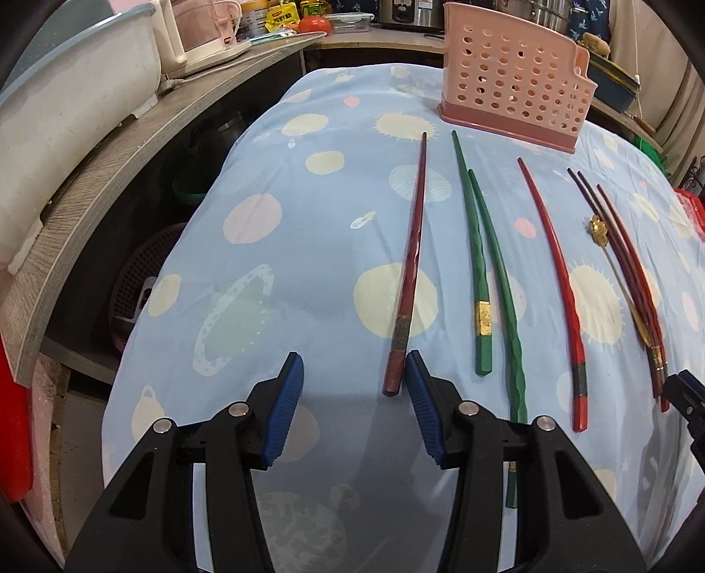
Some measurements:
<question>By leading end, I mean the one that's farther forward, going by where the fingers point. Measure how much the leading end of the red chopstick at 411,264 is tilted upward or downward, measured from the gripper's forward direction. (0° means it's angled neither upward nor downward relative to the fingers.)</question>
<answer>44° up</answer>
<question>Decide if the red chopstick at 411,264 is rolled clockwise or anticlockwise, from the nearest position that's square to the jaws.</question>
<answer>Clockwise</answer>
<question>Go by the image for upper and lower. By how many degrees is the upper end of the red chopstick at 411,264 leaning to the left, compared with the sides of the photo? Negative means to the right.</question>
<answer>-8</answer>
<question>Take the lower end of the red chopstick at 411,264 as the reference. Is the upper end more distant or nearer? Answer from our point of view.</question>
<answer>More distant</answer>
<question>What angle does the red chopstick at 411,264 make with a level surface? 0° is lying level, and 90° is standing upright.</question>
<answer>0°</answer>
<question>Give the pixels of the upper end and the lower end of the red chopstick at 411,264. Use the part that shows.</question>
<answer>424,132 and 389,396</answer>
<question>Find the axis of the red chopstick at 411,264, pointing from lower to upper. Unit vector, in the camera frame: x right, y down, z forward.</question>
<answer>(0.23, -0.84, 0.49)</answer>
